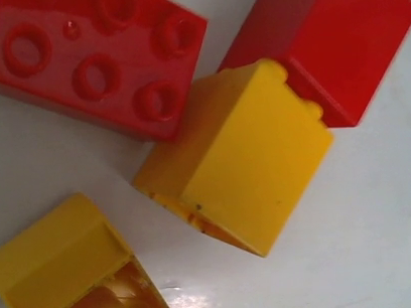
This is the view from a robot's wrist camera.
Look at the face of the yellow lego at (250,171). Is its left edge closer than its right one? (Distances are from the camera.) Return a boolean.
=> True
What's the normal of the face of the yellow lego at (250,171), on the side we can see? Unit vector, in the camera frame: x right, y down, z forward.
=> (0.52, 0.03, -0.85)
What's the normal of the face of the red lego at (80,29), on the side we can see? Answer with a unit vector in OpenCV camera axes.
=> (0.52, 0.06, -0.85)
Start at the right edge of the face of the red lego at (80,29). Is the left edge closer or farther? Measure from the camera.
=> Closer.
